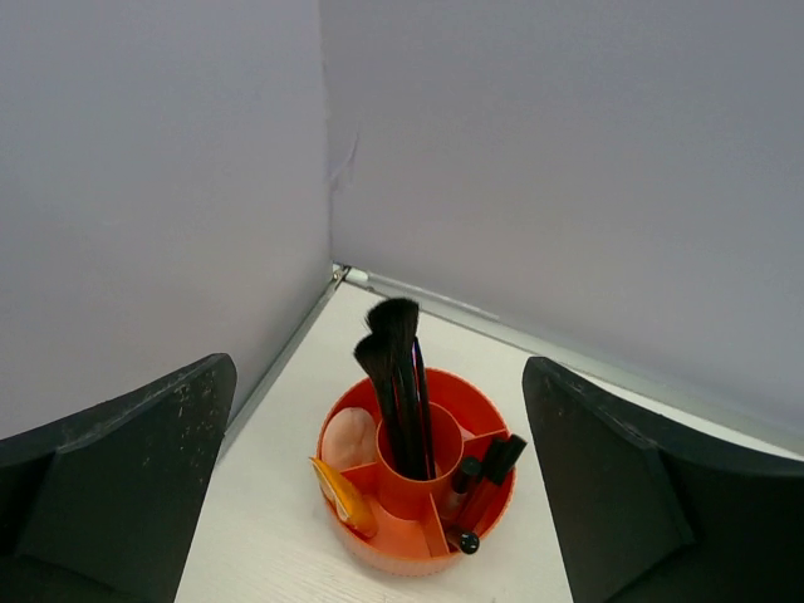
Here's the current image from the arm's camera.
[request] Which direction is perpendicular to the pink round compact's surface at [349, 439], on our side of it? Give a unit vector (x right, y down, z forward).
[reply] (0.43, -0.33, -0.84)
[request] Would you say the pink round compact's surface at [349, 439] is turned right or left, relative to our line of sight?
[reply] Right.
